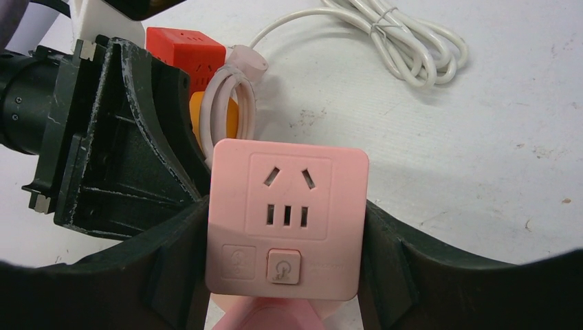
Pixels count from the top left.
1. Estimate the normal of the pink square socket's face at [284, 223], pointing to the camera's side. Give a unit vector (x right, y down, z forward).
[0.04, -0.04, -1.00]
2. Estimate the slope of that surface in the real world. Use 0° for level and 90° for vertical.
29 deg
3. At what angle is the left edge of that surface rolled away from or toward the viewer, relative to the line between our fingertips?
1 deg toward
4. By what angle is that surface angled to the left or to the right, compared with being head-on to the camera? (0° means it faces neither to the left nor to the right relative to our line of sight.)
1 deg right
